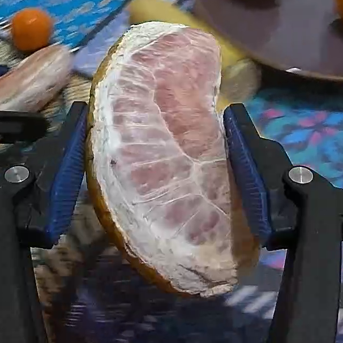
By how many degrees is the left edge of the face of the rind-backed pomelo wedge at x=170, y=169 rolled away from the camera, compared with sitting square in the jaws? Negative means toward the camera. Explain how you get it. Normal (right, down, forward): (0.22, -0.35, -0.91)
Line between the fingertips: (1.00, -0.01, 0.05)
Result: -10
